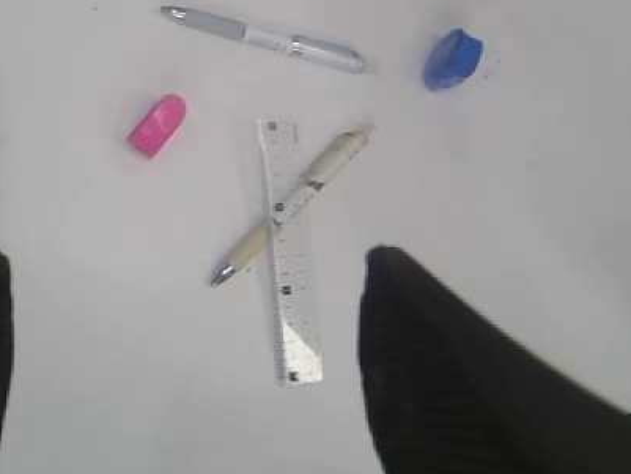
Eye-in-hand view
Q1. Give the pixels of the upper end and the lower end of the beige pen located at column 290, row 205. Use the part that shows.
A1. column 367, row 125 and column 212, row 285

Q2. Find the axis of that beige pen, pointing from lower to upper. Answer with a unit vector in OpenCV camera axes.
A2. x=0.66, y=-0.70, z=0.27

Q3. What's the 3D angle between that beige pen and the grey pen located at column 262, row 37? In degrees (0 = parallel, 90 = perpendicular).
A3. 55°

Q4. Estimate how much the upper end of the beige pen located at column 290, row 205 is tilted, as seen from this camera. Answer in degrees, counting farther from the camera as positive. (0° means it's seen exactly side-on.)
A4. 17

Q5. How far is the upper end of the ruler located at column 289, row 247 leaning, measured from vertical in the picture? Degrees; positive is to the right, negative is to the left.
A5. -6

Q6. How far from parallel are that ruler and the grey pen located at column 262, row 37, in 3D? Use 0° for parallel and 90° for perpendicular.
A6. 73°

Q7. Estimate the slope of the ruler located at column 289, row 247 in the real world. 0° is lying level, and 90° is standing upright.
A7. 3°

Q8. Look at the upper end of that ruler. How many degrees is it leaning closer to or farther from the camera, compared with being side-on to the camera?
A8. Closer by 3°

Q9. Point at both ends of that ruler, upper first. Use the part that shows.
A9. column 276, row 119 and column 303, row 384

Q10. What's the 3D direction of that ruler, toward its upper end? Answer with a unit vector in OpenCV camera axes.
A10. x=-0.09, y=-1.00, z=-0.04

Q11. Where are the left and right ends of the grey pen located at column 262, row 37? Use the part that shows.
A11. column 161, row 10 and column 367, row 64

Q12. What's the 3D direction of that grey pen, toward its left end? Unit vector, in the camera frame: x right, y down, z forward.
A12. x=-0.92, y=-0.19, z=-0.35

